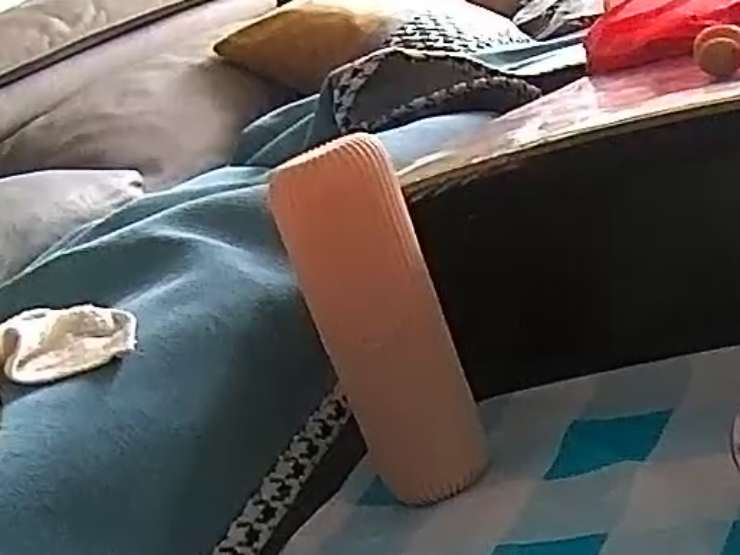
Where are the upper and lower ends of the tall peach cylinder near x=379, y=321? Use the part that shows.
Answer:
x=321, y=144 and x=445, y=499
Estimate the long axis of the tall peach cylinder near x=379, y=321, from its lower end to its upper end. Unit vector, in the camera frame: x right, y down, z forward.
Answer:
[-0.34, -0.92, -0.21]
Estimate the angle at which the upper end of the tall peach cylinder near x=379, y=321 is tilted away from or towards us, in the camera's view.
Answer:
15 degrees towards us.
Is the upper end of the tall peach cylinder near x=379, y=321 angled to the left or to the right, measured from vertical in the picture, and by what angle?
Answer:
19 degrees to the left.
